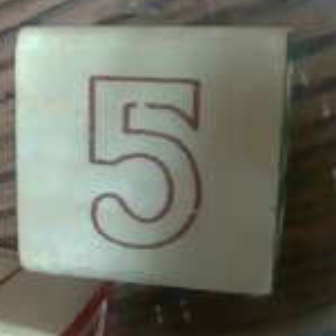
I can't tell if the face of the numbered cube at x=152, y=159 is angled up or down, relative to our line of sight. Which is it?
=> down
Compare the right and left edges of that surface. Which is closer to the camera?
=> right
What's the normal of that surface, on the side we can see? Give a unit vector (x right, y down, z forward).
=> x=-0.20, y=0.15, z=-0.97
